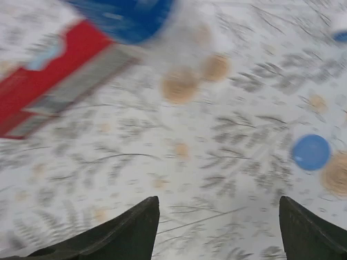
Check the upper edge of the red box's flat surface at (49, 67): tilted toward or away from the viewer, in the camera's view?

Away.

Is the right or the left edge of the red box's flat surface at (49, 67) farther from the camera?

The left edge.

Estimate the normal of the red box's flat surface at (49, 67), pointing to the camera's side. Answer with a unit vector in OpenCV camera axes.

(-0.36, -0.09, -0.93)

